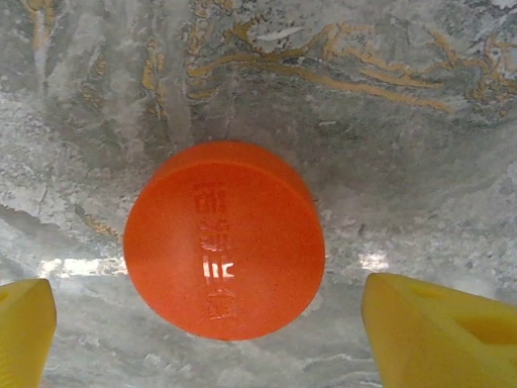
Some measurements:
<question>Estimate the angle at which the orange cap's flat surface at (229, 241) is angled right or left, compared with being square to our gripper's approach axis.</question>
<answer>7° left.</answer>
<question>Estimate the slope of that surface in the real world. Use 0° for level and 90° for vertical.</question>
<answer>2°.</answer>
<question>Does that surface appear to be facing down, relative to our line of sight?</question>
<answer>Yep.</answer>
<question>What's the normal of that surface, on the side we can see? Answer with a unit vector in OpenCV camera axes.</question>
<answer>(0.00, 0.36, -0.93)</answer>
